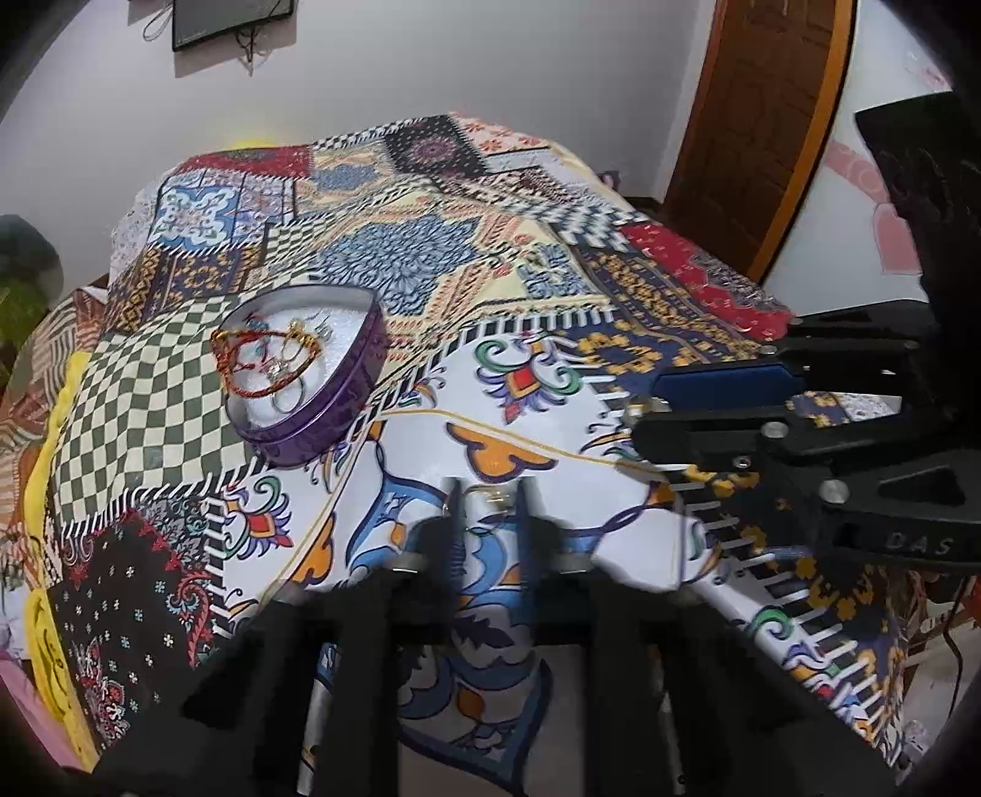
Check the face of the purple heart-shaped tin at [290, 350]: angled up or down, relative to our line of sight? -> up
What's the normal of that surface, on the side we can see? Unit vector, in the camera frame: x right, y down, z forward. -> (-0.04, -0.56, -0.82)
